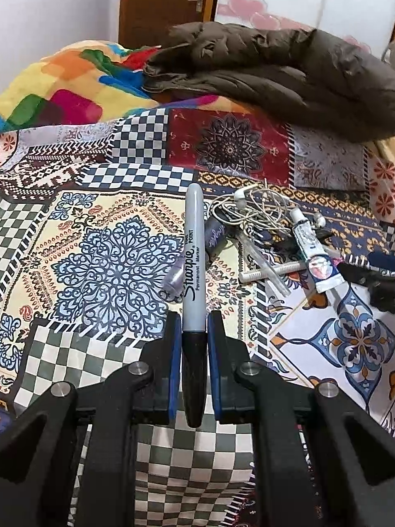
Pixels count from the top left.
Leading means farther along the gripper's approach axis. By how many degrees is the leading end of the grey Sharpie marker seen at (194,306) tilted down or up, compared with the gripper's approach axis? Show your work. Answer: Ends: upper (194,183); lower (194,427)
Axis, lower to upper (right, down, forward): (0.00, -0.90, 0.43)
Fingers: (-0.02, -0.29, 0.96)
Result: 48° up.
